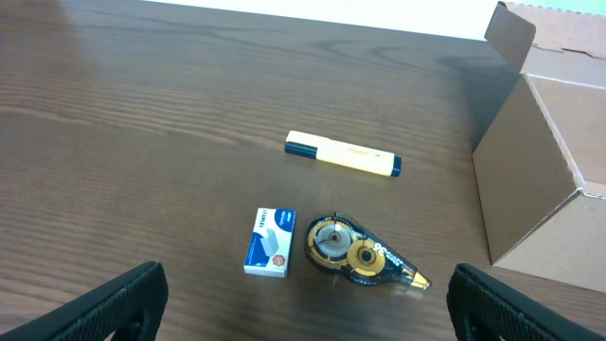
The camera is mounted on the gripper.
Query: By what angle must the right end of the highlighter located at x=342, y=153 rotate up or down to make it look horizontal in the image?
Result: turn it up by 13 degrees
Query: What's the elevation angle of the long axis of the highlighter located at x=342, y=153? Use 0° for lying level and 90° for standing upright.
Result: 0 degrees
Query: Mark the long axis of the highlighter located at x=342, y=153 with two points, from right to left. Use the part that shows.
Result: x=401, y=167 and x=285, y=140
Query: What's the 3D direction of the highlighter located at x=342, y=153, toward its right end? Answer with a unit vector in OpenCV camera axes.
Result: [0.96, 0.23, -0.13]
